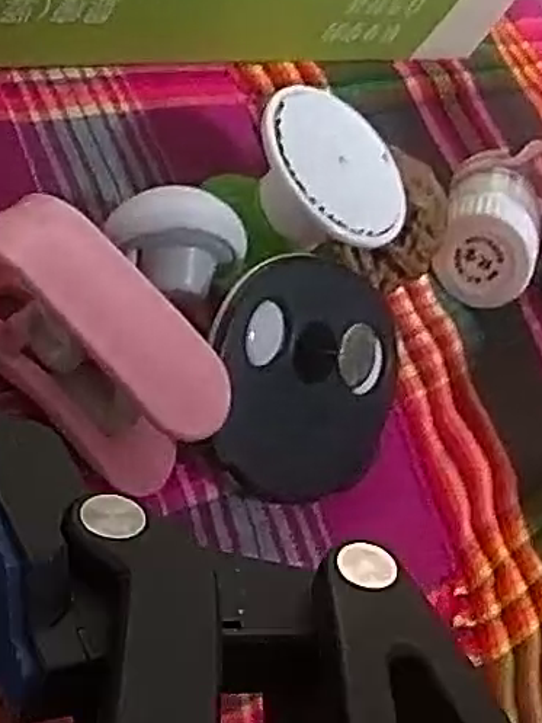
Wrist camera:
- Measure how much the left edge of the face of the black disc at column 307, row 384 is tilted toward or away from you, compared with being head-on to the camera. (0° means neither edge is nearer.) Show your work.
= Normal (right, down, forward): x=0.66, y=0.01, z=-0.75
Result: 44 degrees toward
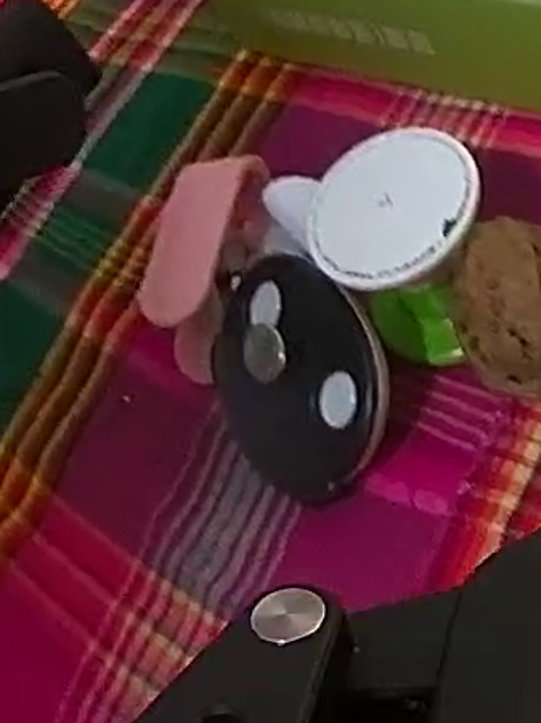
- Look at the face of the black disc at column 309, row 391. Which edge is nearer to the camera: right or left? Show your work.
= Normal (right, down, forward): x=-0.73, y=-0.07, z=-0.68
Result: right
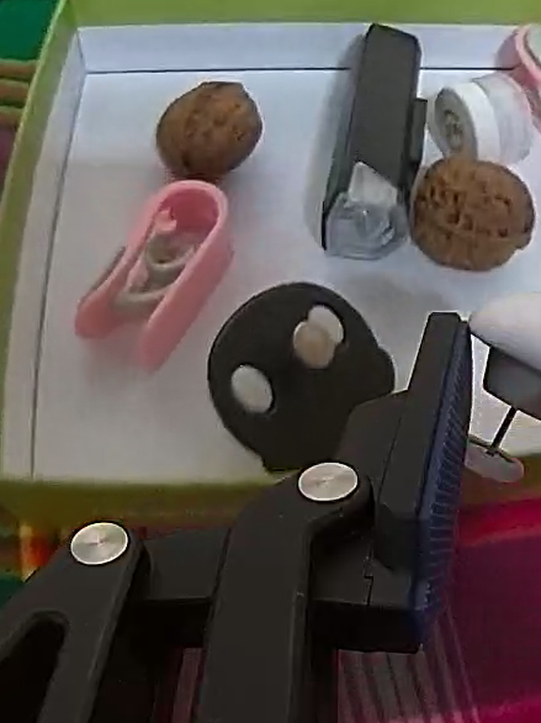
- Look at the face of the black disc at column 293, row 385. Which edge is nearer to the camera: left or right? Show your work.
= Normal (right, down, forward): x=0.29, y=-0.23, z=-0.93
Result: left
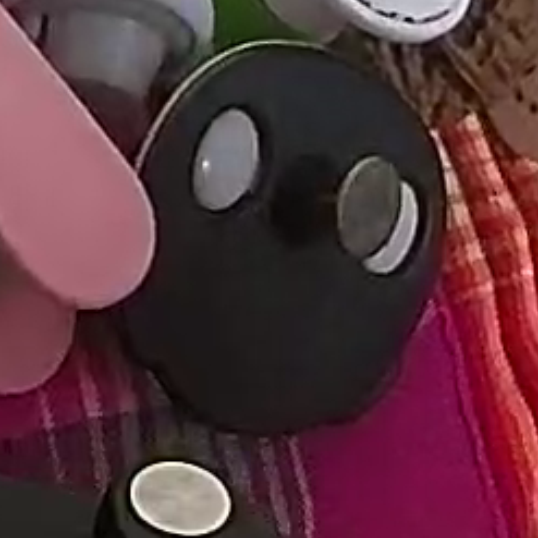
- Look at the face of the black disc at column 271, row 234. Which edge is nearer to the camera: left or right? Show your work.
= Normal (right, down, forward): x=0.59, y=0.07, z=-0.80
Result: left
